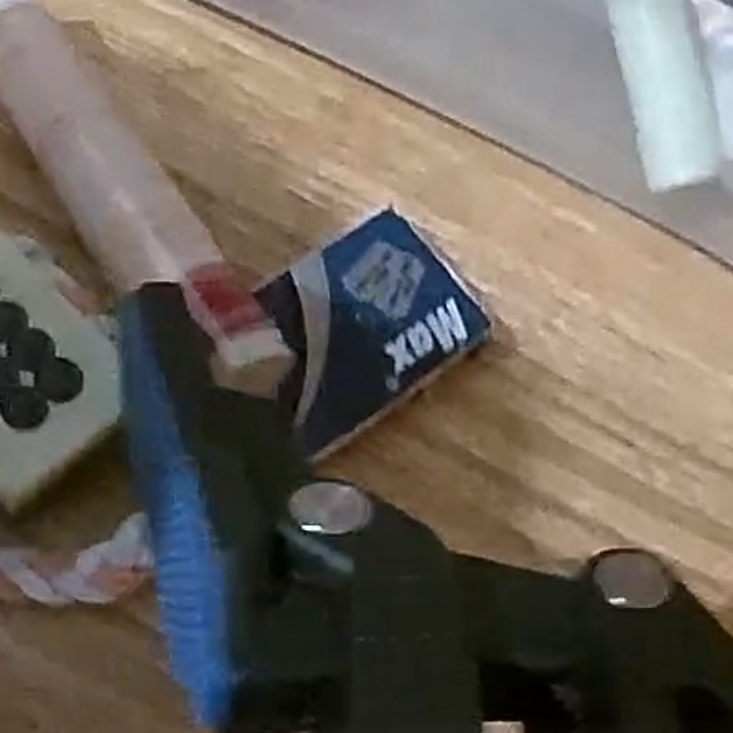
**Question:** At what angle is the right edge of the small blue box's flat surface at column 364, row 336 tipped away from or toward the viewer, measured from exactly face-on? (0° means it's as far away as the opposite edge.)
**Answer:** Away from the viewer by 19°.

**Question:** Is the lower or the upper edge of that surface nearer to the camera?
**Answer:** The lower edge.

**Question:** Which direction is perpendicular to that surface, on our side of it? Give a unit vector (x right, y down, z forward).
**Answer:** [0.30, -0.38, -0.88]

